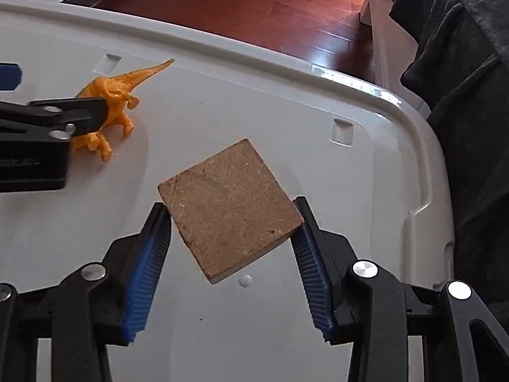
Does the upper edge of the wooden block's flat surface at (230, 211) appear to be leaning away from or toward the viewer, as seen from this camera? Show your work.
Normal (right, down, forward): x=0.07, y=-0.28, z=-0.96
Result: Away from the viewer.
